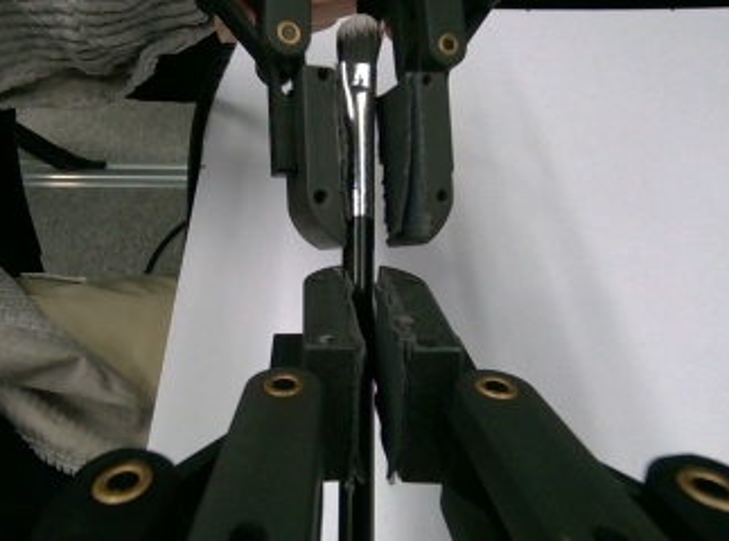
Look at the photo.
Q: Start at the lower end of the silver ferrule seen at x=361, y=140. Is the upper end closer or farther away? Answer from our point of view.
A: Farther away.
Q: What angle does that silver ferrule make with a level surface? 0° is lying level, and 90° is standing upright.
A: 25 degrees.
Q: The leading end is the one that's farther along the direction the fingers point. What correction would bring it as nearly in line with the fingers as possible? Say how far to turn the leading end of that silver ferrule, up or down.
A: Turn it down by 60 degrees.
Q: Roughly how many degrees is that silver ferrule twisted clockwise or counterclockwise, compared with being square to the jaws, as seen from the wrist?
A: Counterclockwise by 1 degree.
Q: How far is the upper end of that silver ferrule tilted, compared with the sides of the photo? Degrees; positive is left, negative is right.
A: 2
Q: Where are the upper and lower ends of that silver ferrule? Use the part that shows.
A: x=358, y=60 and x=363, y=215
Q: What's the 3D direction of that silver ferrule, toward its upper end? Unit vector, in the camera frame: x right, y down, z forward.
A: [-0.03, -0.98, 0.20]
